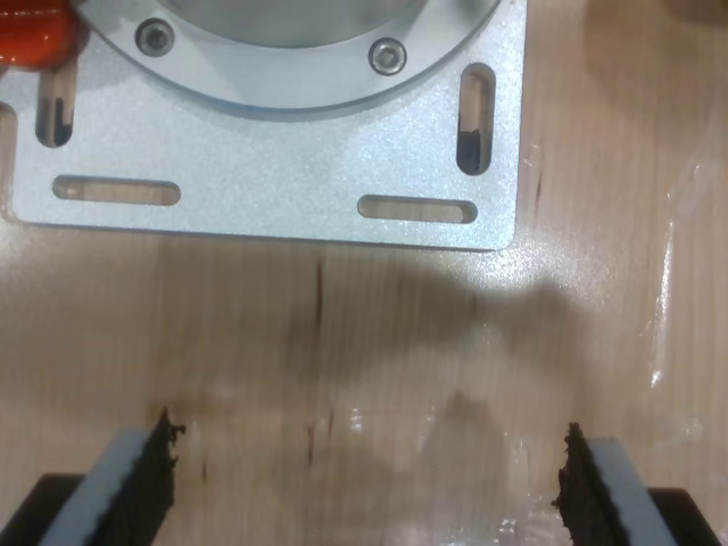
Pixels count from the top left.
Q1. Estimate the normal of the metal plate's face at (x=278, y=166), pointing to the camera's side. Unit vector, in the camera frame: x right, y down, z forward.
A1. x=0.07, y=0.02, z=-1.00

